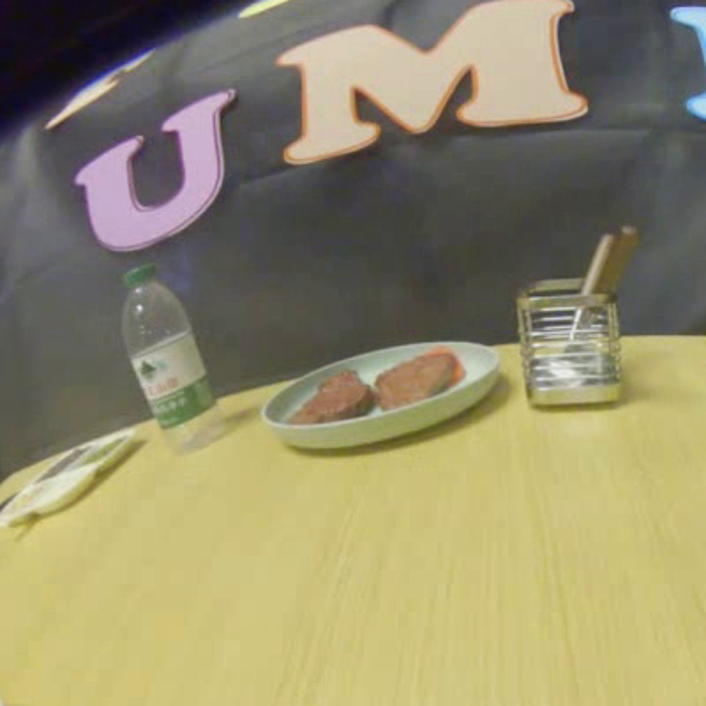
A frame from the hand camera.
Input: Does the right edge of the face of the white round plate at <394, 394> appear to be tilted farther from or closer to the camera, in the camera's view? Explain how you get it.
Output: Normal (right, down, forward): x=-0.28, y=-0.92, z=-0.27
Result: closer
